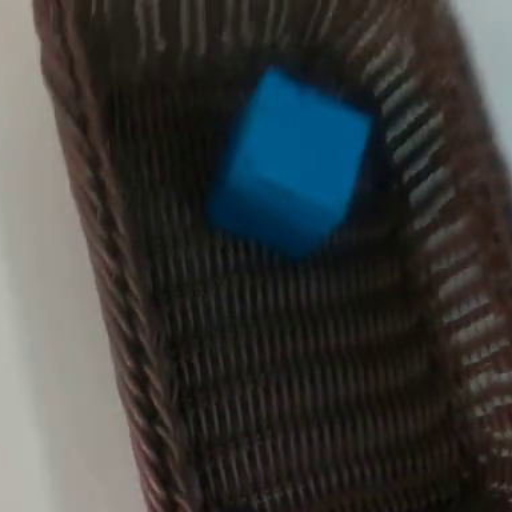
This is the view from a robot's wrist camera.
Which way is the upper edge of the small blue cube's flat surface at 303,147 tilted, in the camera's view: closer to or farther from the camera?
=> Farther from the camera.
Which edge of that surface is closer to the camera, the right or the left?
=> The left edge.
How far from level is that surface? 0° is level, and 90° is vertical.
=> 4°.
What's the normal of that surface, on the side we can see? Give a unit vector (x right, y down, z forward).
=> [0.31, -0.32, -0.90]
